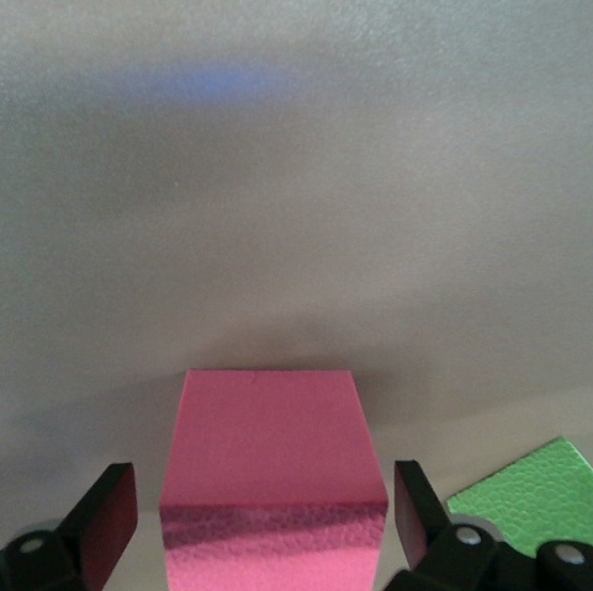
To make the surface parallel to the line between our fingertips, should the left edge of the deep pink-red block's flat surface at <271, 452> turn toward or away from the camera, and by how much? Turn it away from the camera by 4°.
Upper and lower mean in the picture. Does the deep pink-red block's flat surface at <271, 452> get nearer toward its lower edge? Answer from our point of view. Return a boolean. True
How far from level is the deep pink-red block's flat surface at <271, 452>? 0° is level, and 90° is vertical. 89°.
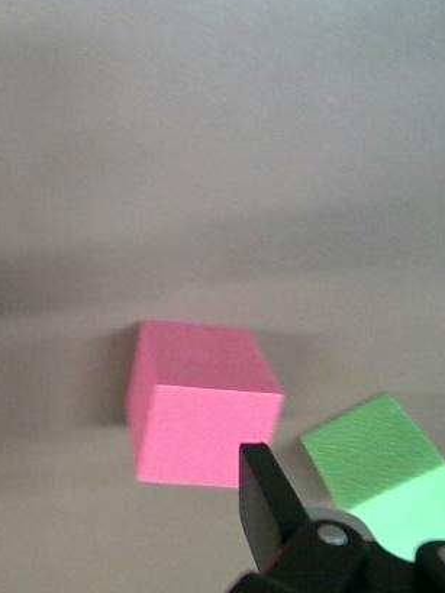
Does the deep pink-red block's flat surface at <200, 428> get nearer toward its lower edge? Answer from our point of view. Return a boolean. False
